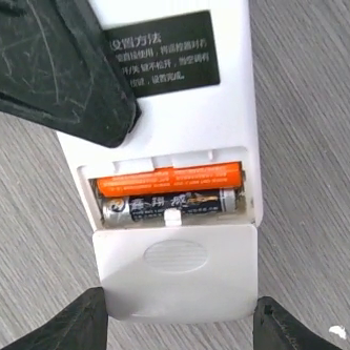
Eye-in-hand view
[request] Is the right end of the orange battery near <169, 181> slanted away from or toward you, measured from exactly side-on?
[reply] Toward
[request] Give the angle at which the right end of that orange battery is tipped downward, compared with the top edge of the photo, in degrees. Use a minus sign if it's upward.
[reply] -6
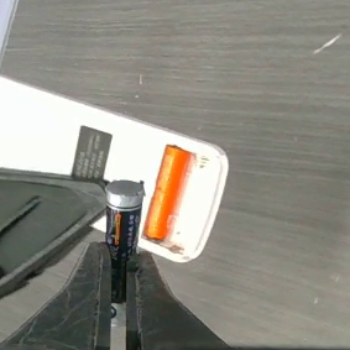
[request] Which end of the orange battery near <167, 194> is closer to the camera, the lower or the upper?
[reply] Upper
